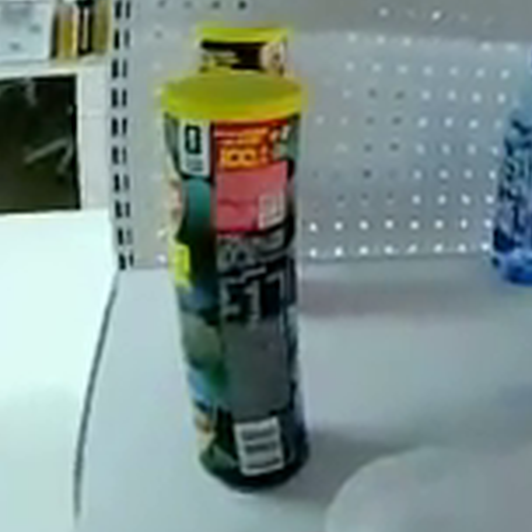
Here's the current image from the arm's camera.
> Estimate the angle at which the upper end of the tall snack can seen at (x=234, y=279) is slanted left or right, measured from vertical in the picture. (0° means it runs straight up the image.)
left by 4°
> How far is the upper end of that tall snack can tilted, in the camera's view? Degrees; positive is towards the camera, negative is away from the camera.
30
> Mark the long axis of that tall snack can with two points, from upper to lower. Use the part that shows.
(x=231, y=71) and (x=261, y=486)
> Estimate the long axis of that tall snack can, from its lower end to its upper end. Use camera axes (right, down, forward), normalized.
(-0.04, -0.89, -0.45)
